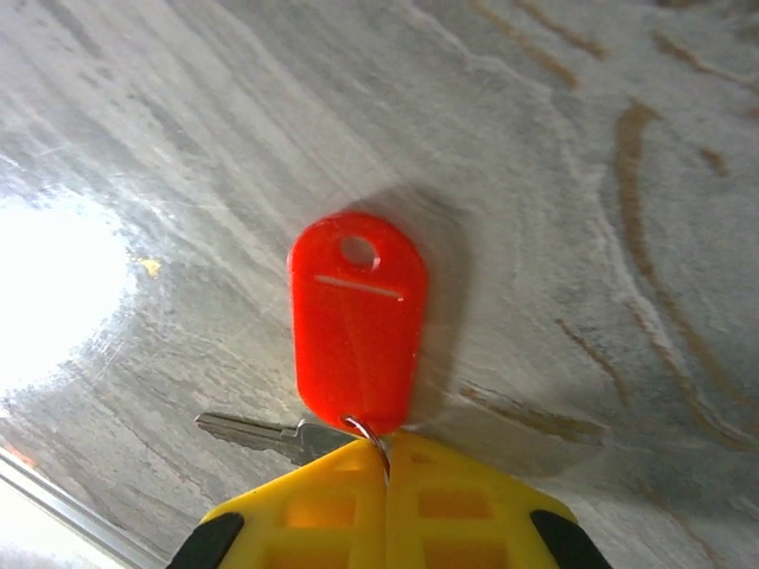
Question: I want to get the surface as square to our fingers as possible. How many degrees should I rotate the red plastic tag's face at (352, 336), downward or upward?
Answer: Turn it 6° up

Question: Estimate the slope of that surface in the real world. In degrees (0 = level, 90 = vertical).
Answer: 5°

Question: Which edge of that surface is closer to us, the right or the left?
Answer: Right

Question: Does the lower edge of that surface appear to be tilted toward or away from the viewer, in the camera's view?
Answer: Away

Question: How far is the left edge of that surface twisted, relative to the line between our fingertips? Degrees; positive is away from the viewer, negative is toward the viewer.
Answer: 17

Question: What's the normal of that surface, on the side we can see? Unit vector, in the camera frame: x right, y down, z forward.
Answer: [-0.29, 0.50, -0.82]

